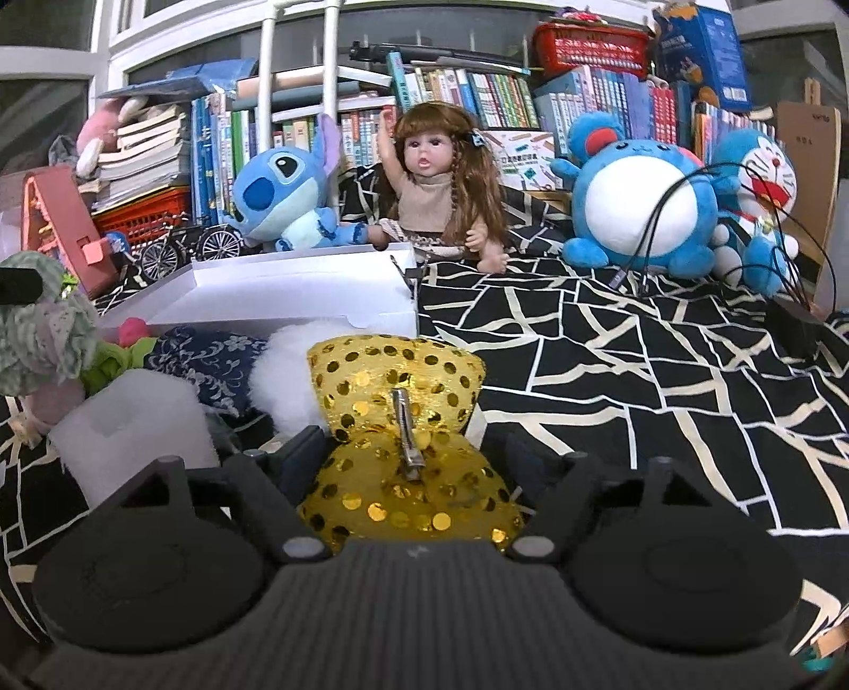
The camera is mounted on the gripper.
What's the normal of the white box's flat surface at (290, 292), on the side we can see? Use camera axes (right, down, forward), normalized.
[-0.05, -0.89, -0.46]
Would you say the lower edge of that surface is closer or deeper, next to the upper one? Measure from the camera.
Closer.
